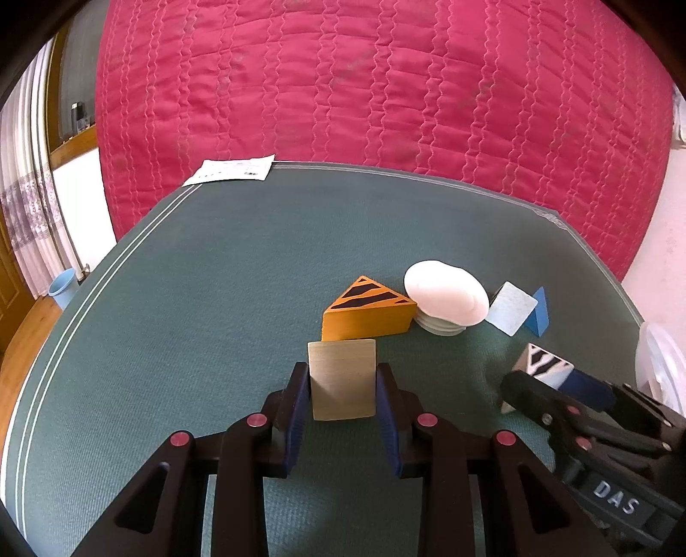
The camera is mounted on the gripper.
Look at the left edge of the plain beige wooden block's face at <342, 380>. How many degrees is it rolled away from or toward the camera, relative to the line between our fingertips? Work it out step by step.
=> Normal (right, down, forward): x=0.04, y=-0.01, z=-1.00
Line between the fingertips: x=1.00, y=0.01, z=0.01
Result: 2 deg toward the camera
